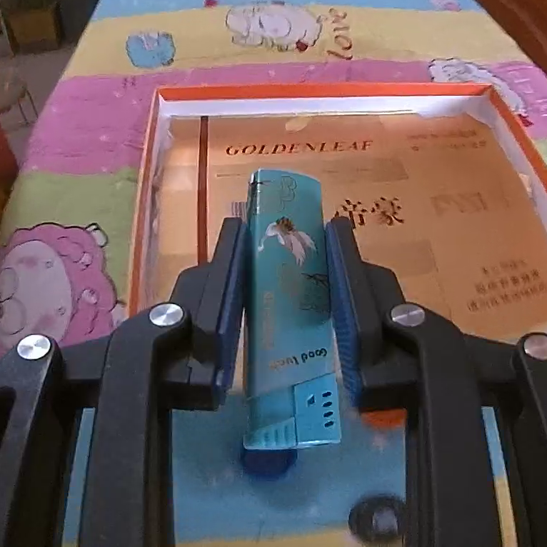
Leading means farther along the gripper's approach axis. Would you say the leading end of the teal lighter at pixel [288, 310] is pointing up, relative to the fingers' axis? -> Yes
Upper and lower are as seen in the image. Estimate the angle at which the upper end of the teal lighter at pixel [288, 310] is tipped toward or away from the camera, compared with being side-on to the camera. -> 14° away
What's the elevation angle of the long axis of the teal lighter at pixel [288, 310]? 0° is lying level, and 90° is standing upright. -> 11°
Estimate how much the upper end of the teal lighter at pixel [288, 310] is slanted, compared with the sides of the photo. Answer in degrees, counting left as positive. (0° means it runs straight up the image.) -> 2
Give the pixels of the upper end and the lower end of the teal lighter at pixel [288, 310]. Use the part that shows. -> [284, 169] and [294, 449]
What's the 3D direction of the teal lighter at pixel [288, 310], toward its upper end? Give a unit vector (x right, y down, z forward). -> (-0.02, -0.95, 0.30)
